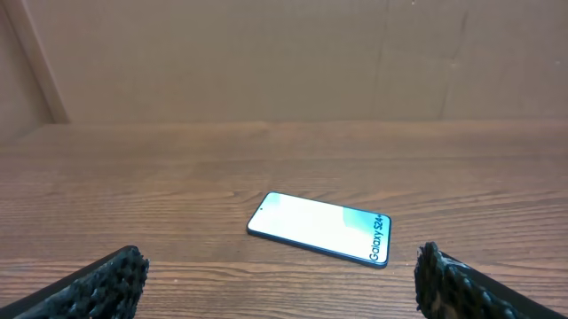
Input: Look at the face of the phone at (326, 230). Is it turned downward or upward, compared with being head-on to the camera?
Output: Up
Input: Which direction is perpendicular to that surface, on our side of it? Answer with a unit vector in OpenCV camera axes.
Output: x=-0.03, y=-0.85, z=-0.53
